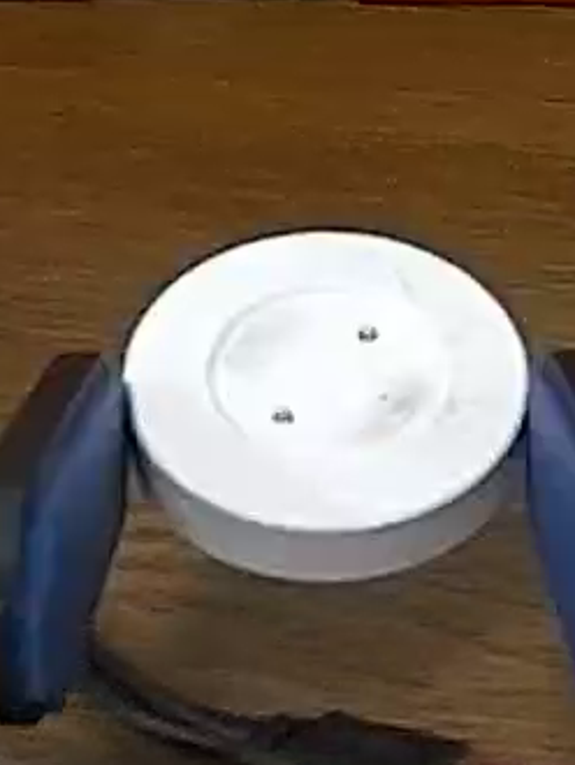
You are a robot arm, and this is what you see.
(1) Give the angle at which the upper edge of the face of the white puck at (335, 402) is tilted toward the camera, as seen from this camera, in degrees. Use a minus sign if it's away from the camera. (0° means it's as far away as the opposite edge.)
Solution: -39
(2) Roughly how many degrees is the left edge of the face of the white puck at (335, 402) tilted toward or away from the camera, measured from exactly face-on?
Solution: 3° away from the camera
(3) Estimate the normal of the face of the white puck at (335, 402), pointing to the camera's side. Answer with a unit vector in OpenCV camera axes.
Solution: (-0.06, -0.64, -0.76)
